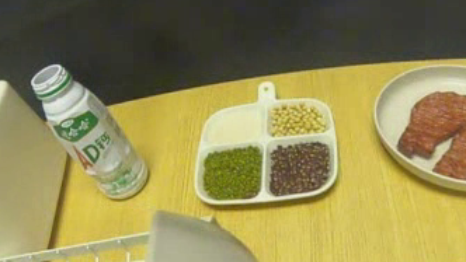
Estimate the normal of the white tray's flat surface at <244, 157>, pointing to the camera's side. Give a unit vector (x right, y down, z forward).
x=-0.23, y=-0.69, z=-0.68
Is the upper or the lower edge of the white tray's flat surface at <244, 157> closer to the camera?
Lower.
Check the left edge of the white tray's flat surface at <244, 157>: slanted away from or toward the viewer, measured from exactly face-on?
Away.
